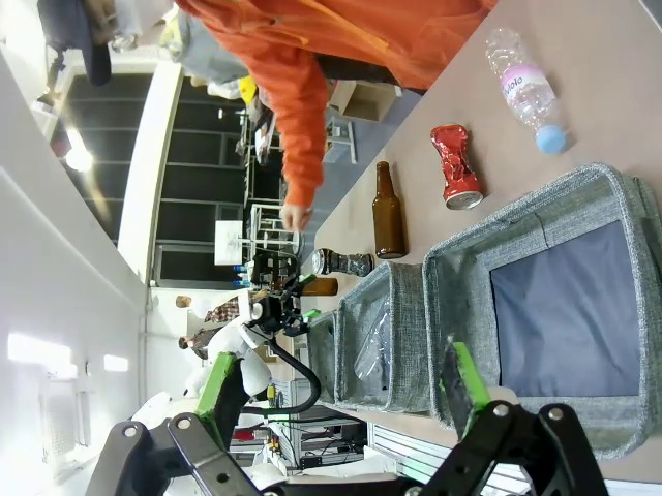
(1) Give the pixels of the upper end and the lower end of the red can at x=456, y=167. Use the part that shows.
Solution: x=447, y=125 and x=464, y=209
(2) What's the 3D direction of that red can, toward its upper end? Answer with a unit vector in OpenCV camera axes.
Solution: x=0.00, y=-0.93, z=0.38
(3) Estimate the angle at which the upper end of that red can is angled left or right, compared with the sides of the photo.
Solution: 11° left
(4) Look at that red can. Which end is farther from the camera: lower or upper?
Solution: upper
